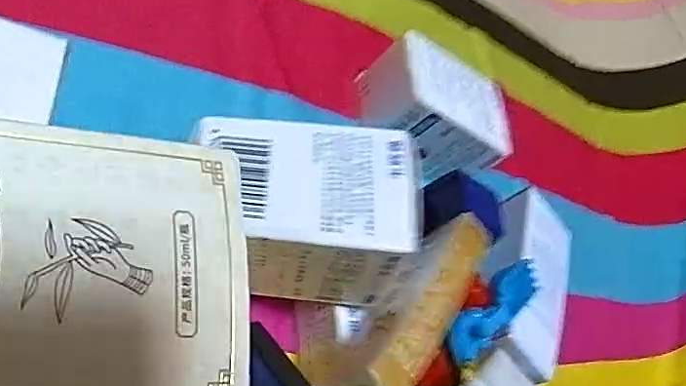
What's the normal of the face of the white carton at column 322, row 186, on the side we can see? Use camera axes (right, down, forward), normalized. (0.17, -0.51, -0.85)
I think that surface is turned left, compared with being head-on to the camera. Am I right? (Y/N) N
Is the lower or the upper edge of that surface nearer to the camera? The lower edge.
